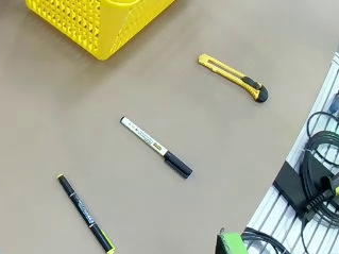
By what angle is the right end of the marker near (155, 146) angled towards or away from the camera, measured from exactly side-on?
6 degrees towards the camera

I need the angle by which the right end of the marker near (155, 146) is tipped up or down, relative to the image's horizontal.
40 degrees down

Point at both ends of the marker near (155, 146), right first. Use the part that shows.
(190, 174) and (121, 118)

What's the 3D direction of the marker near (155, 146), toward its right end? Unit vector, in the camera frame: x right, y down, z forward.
[0.77, 0.62, -0.10]

